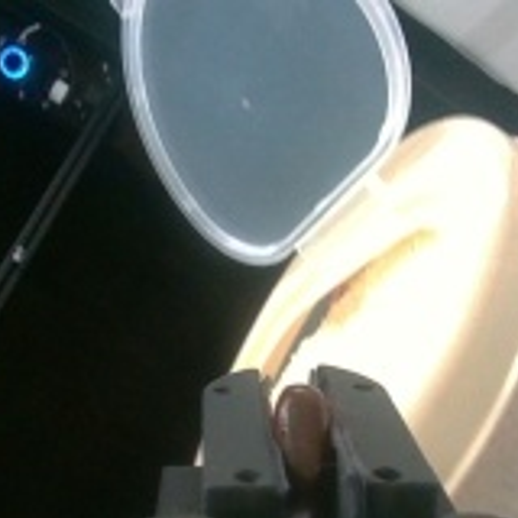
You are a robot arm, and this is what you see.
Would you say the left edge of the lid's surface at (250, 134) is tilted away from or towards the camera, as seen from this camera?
away
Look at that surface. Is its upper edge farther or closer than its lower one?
closer
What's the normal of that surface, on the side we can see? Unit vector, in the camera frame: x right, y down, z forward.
x=-0.64, y=0.51, z=-0.58
